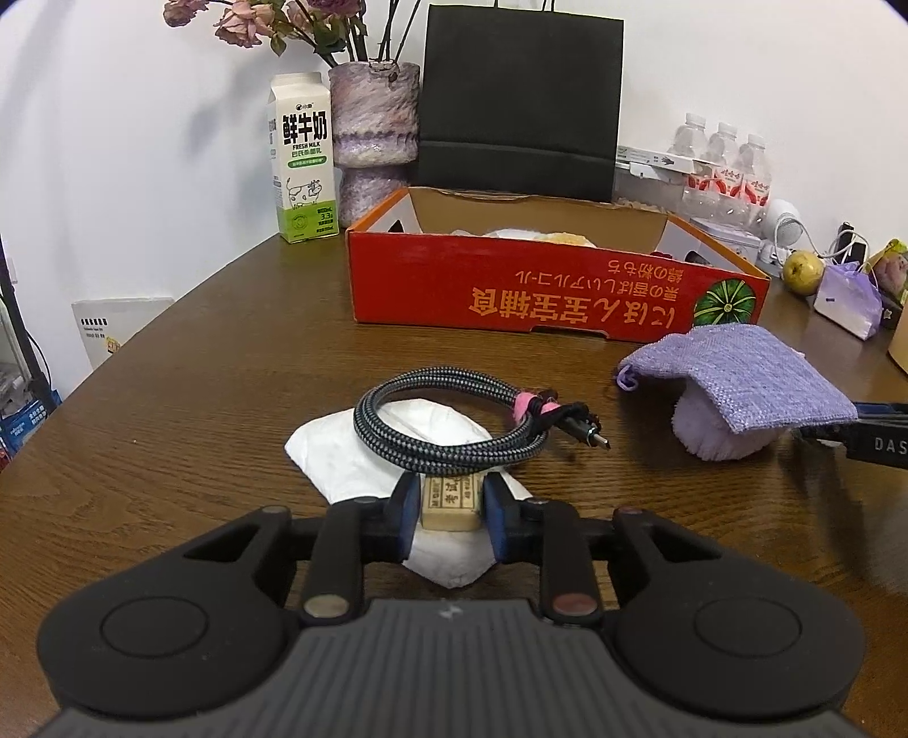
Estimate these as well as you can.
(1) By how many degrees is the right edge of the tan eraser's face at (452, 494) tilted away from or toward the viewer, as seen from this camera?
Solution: Away by 1 deg
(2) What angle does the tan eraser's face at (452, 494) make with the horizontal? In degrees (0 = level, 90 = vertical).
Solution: 9 deg
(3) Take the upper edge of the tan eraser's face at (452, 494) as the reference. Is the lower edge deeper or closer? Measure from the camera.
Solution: Closer
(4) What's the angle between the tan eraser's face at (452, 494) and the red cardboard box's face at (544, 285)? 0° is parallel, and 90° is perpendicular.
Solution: 78 deg
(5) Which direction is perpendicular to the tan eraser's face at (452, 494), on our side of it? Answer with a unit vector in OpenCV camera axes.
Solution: x=0.02, y=-0.92, z=-0.39
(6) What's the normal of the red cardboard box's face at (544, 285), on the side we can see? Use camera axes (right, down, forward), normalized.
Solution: x=-0.07, y=0.58, z=-0.81
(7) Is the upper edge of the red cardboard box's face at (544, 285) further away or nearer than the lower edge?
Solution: Nearer
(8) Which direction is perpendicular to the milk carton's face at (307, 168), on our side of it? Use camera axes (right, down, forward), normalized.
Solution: x=0.53, y=0.46, z=-0.72
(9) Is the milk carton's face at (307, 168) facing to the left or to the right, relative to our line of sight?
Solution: Right
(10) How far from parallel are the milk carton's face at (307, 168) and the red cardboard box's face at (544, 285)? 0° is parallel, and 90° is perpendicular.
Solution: 36 deg
